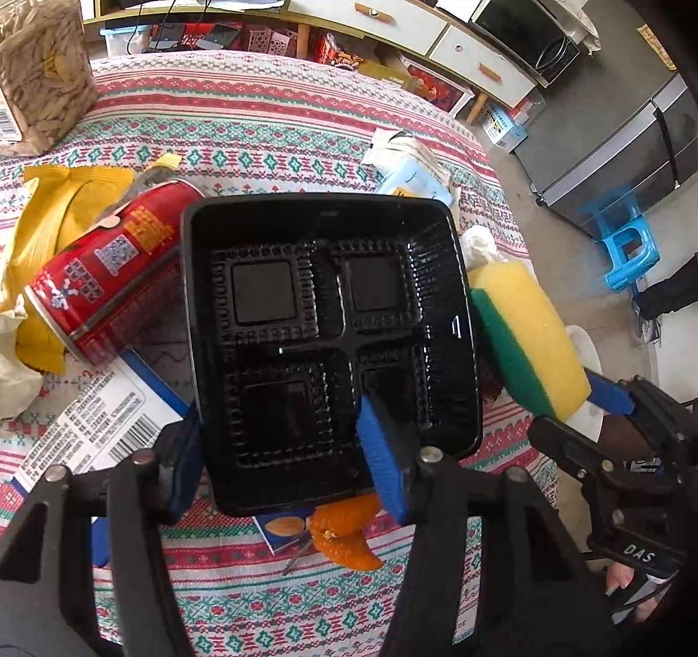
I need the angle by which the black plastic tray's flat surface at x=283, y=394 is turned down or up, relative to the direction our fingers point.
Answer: Up by 22°
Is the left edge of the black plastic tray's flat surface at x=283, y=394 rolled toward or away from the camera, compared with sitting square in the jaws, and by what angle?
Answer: Toward the camera by 7°
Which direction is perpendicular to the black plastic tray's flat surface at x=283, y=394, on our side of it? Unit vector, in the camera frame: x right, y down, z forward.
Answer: [0.33, -0.08, -0.94]
